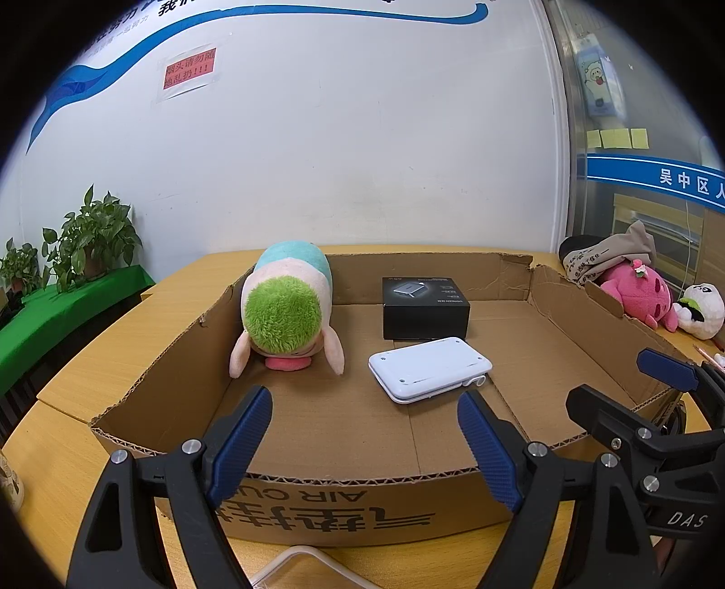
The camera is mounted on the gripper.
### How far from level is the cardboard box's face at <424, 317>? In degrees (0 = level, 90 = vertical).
87 degrees.

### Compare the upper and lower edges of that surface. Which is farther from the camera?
The lower edge.

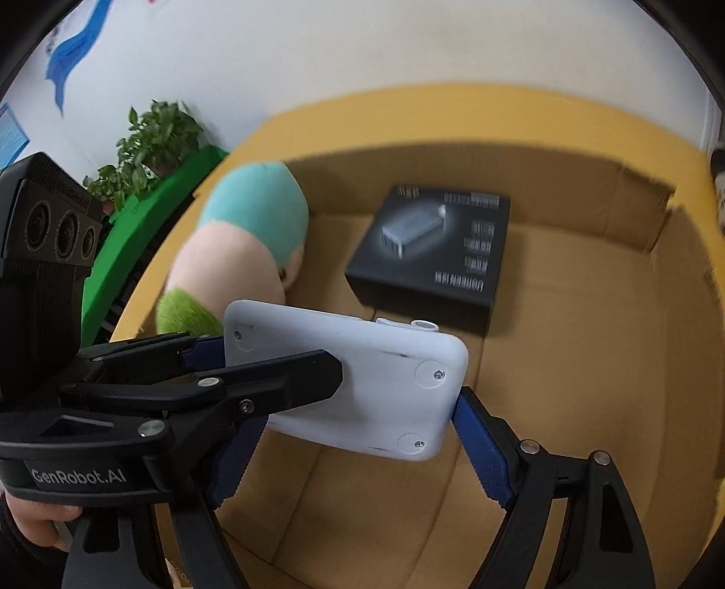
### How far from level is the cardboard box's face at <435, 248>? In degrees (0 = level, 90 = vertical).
2 degrees.

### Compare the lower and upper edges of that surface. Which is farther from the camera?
The upper edge.

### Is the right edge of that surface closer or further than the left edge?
Closer.

